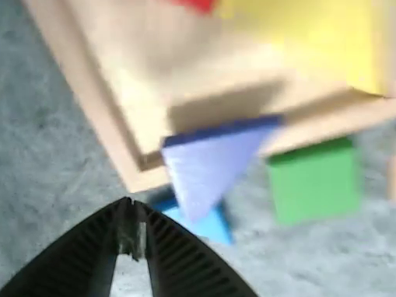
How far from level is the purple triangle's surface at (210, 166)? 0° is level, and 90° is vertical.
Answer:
5°
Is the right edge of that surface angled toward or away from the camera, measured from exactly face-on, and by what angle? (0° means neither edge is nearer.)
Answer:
away by 6°
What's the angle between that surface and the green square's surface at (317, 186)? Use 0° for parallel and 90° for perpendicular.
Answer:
6°
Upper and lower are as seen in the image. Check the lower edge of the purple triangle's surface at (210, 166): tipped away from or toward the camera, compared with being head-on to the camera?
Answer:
away
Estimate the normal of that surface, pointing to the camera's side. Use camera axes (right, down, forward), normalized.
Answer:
x=0.06, y=0.58, z=-0.81
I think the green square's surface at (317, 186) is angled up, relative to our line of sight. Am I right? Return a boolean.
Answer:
false
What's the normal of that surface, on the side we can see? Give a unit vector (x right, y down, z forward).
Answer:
x=0.00, y=0.52, z=-0.85
